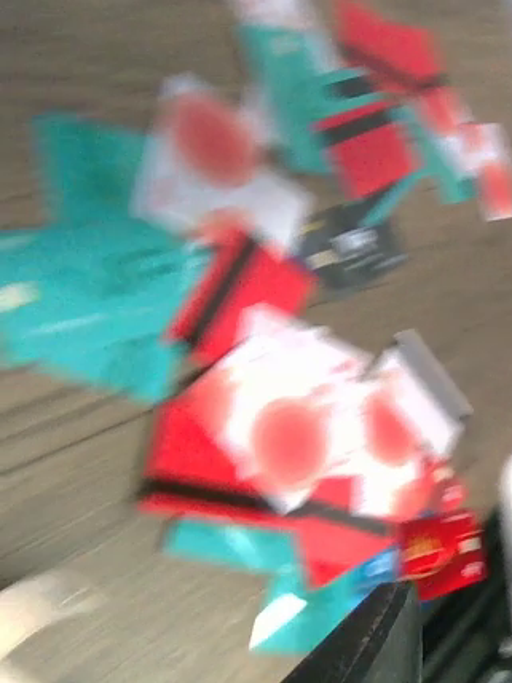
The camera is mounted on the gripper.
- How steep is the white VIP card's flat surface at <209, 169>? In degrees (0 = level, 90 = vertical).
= 1°.
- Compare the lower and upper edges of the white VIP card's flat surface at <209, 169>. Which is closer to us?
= The lower edge.
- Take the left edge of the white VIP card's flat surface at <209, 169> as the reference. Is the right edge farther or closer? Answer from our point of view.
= Farther.
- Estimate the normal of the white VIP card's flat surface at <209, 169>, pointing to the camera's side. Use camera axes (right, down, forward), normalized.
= x=0.52, y=-0.21, z=-0.83
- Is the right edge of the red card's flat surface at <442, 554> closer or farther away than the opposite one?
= Farther away.
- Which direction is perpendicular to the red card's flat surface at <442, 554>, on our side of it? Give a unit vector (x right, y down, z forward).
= x=0.55, y=-0.21, z=-0.81
